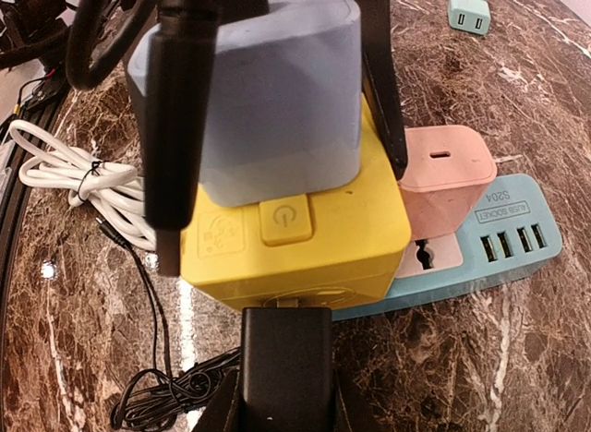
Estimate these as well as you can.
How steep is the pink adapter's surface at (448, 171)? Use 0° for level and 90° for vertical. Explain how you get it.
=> Normal (right, down, forward): (-0.10, -0.47, -0.88)
Up: (-0.14, -0.45, -0.88)
Result: 3 degrees.
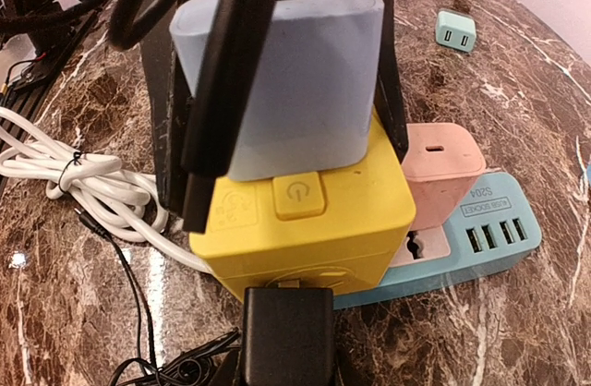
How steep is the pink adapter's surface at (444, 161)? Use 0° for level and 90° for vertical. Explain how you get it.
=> Normal (right, down, forward): (-0.01, -0.56, -0.83)
Up: (-0.04, -0.54, -0.84)
Result: 2 degrees.
